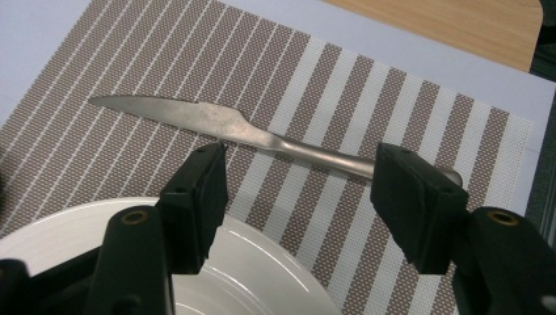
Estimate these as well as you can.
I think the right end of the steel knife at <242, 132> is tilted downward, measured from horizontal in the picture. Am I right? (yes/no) yes
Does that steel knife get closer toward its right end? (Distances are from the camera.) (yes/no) yes
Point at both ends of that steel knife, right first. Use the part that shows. <373, 172> and <91, 87>
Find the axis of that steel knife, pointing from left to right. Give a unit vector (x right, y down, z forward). (0.95, 0.29, -0.07)
